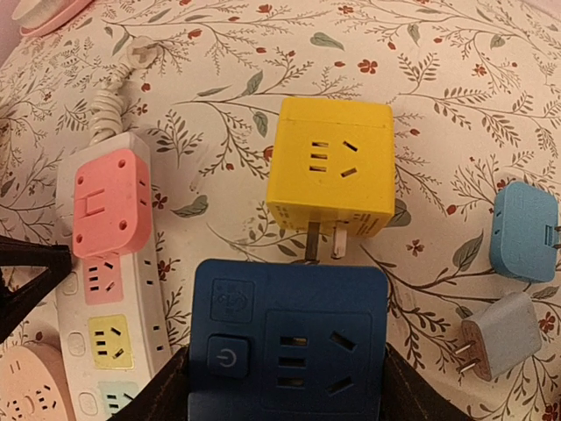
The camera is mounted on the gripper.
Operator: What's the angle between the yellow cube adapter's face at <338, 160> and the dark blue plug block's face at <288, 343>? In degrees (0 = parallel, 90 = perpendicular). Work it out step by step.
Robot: Normal (right, down, forward): x=-0.13, y=-0.27, z=-0.95
Other normal: x=-0.08, y=-0.28, z=-0.96
Result: 3 degrees
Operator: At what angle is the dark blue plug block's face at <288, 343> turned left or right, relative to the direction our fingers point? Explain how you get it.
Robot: Normal (right, down, forward): x=-0.08, y=-0.28, z=-0.96
Fingers: x=0.00, y=-0.43, z=0.90
Result: 5 degrees left
